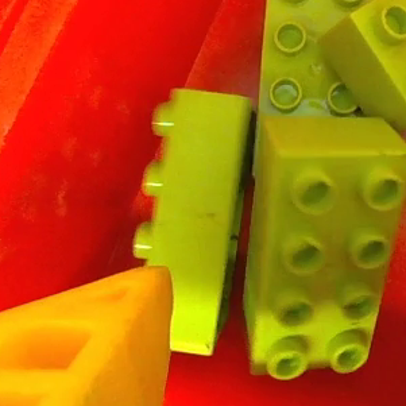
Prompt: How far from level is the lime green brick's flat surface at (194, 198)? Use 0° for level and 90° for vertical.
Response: 1 degree.

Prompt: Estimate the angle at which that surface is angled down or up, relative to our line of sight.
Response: 0 degrees.

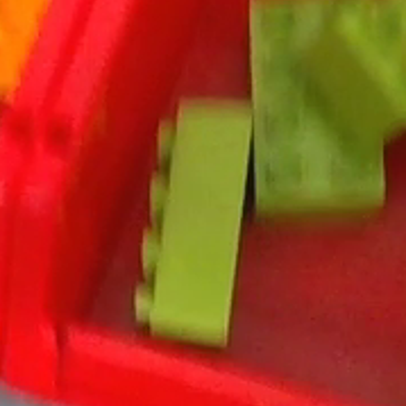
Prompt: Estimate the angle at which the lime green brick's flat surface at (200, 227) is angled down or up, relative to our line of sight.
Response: Up by 19 degrees.

